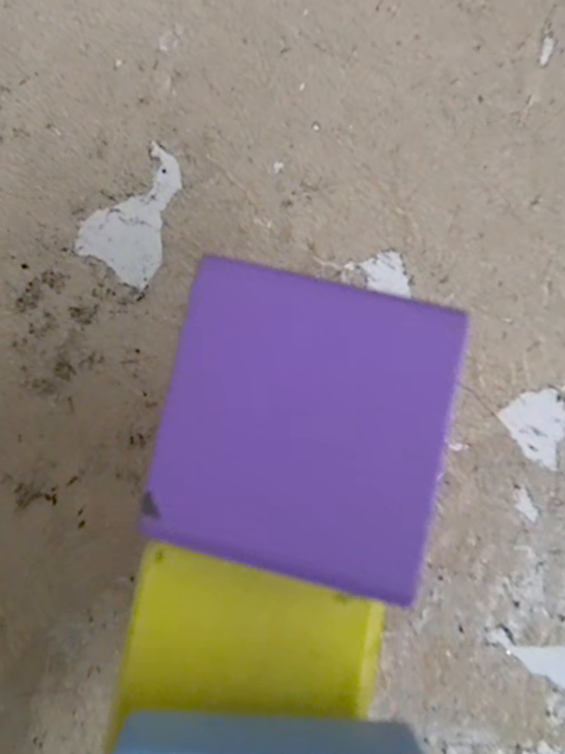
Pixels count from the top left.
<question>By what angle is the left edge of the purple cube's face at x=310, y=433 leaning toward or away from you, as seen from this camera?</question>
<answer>3 degrees away</answer>
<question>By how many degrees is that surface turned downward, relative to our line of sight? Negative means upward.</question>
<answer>-2</answer>
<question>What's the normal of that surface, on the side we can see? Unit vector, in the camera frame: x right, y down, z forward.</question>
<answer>(-0.08, -0.10, -0.99)</answer>
